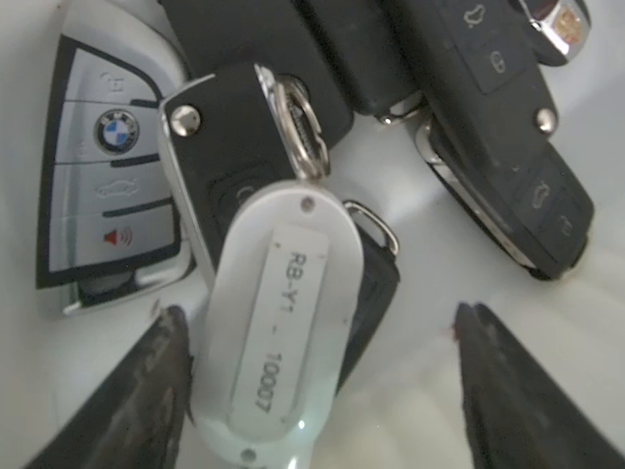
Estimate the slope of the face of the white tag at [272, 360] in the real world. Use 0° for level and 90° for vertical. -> 12 degrees.
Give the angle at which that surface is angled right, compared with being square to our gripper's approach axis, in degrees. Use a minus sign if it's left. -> 2
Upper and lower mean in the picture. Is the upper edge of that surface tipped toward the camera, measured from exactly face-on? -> Yes.
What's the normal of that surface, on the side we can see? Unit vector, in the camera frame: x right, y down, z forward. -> (0.01, 0.32, -0.95)
